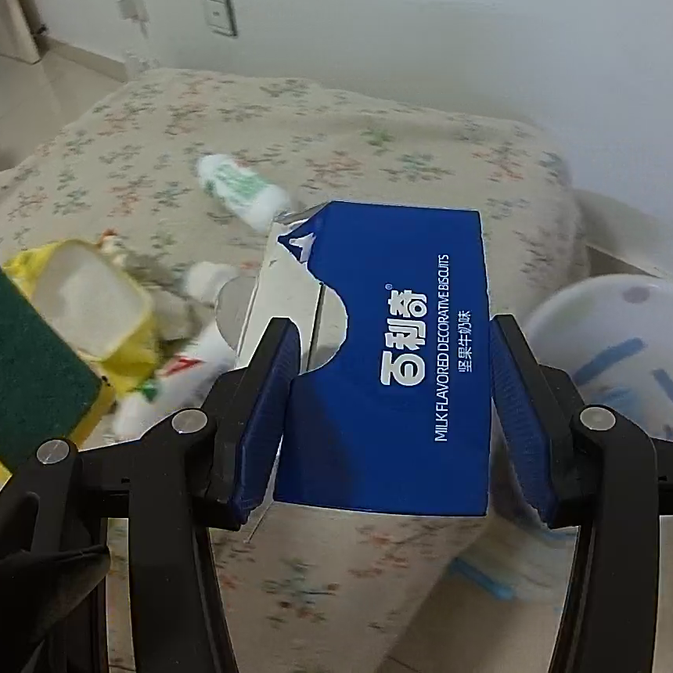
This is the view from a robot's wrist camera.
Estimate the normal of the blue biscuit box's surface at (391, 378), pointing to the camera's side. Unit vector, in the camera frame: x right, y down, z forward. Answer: x=-0.04, y=-0.39, z=-0.92
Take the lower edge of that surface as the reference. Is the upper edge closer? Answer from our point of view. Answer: no
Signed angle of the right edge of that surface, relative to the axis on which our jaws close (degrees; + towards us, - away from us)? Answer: -3
